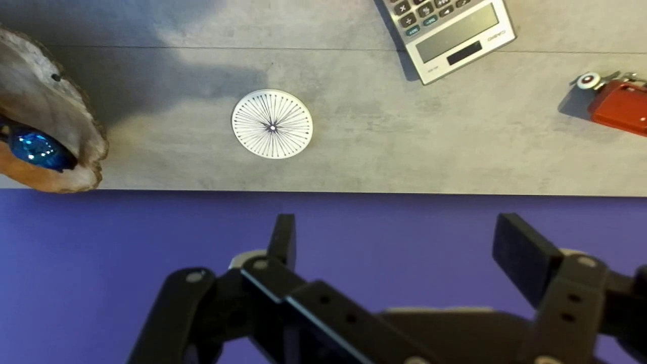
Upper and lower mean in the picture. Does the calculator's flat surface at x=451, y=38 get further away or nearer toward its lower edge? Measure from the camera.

Further away.

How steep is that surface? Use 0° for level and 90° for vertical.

10°.

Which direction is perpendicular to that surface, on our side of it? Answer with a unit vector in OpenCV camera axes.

[-0.12, 0.56, -0.82]

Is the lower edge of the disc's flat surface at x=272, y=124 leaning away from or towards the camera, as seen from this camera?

Away.

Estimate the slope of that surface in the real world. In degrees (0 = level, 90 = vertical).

1°.

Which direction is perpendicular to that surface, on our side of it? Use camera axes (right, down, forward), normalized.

[-0.03, 0.67, -0.74]

